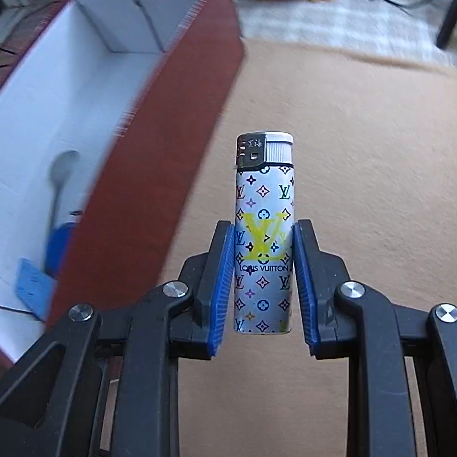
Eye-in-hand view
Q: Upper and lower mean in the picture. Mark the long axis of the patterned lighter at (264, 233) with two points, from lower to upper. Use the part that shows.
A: (263, 333) and (266, 131)
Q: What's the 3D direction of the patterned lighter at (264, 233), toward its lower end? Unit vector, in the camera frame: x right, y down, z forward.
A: x=-0.04, y=1.00, z=-0.05
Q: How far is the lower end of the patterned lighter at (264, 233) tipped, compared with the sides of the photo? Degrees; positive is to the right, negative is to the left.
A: -1
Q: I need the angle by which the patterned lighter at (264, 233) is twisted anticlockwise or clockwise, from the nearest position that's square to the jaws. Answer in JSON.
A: {"direction": "clockwise", "degrees": 1}
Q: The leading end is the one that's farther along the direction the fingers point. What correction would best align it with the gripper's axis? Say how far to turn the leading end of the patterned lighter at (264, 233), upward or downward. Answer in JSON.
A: {"turn": "down", "degrees": 57}
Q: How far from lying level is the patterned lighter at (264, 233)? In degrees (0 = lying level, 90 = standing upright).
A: 11°.
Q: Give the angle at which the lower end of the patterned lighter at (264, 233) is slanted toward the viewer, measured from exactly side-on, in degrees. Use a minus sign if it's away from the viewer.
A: 3
